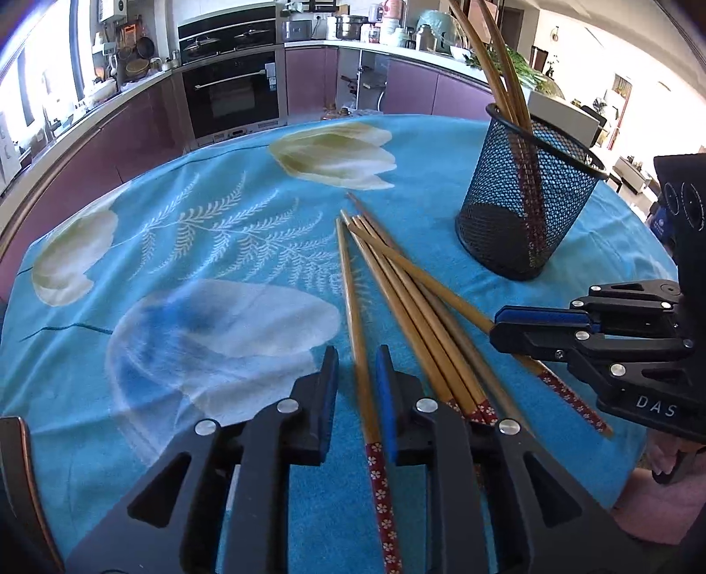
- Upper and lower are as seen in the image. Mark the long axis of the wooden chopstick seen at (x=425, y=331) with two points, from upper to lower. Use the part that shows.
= (x=374, y=247) and (x=473, y=416)
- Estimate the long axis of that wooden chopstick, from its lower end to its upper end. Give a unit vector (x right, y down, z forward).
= (-0.37, -0.74, 0.56)
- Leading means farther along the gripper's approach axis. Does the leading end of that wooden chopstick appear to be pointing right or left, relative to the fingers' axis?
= Left
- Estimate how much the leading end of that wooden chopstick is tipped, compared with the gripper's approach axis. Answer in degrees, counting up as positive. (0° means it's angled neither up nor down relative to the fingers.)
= 37
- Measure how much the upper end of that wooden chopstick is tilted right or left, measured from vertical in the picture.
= 30 degrees left
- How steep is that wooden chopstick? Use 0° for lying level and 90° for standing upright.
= 2 degrees
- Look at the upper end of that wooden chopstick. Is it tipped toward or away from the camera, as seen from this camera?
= Away from the camera
